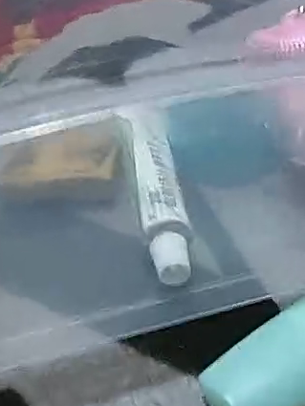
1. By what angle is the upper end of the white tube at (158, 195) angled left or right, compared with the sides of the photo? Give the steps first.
Ends: upper (140, 104); lower (178, 285)
Result: left by 12 deg
